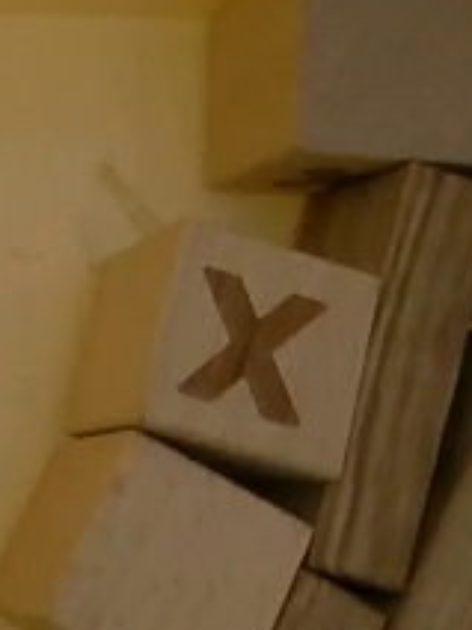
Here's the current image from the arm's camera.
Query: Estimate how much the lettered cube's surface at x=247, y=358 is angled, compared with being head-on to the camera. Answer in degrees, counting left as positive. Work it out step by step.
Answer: Normal (right, down, forward): [0.34, -0.18, -0.92]
Result: -21
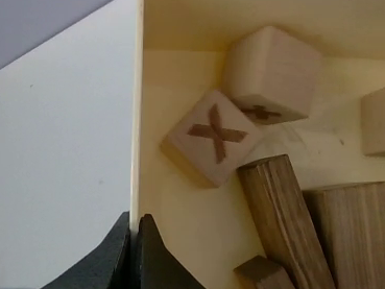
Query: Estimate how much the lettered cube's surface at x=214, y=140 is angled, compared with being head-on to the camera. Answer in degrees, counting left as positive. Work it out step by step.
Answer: Normal (right, down, forward): [0.10, -0.10, -0.99]
Result: -9
